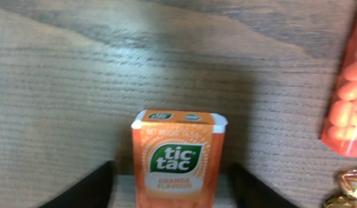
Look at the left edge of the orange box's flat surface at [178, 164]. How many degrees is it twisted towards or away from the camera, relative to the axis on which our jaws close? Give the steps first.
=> Normal (right, down, forward): [0.06, 0.27, -0.96]
Line between the fingertips: [1.00, 0.01, -0.01]
Result: towards by 4°
